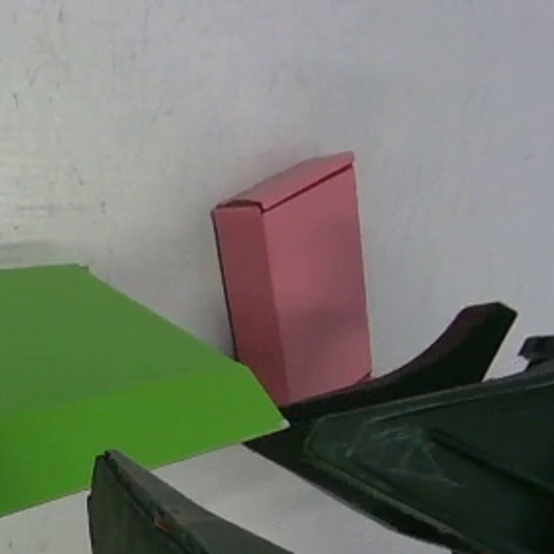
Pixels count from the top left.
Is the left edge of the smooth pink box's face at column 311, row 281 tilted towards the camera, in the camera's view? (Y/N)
Y
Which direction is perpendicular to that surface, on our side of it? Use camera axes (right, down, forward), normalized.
[0.84, 0.04, -0.55]
